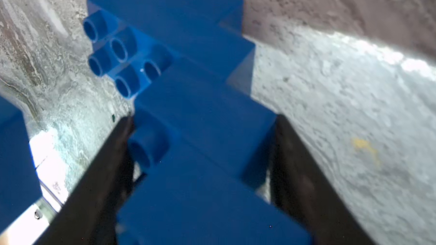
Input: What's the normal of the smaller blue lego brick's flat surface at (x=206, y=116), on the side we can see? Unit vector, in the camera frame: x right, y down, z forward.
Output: (0.09, -0.55, -0.83)
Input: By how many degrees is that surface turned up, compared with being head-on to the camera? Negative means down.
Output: 34
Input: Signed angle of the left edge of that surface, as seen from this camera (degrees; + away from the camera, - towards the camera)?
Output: -5
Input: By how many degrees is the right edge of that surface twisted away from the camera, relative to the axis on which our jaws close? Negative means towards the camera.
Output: 2
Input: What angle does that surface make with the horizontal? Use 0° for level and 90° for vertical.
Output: 85 degrees
